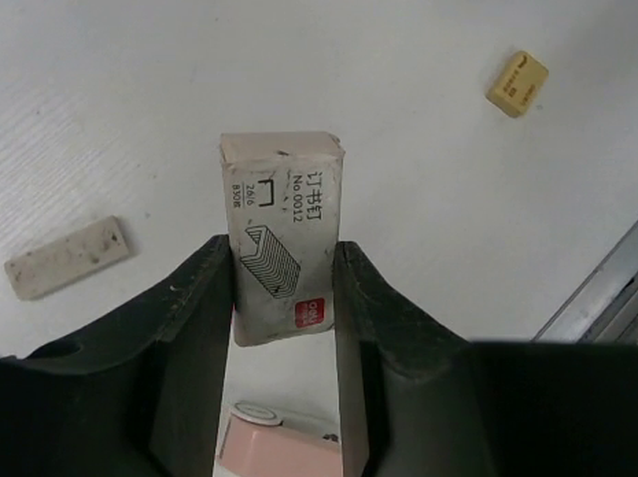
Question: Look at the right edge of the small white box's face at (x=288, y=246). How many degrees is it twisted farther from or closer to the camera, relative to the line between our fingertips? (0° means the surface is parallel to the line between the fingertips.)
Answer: 14 deg farther from the camera

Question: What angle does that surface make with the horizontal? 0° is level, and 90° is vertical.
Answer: 27 deg

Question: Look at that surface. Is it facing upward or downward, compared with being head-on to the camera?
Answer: Downward

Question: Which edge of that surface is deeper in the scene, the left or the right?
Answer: The right edge

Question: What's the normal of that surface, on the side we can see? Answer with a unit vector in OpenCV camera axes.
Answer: [0.26, 0.44, -0.86]

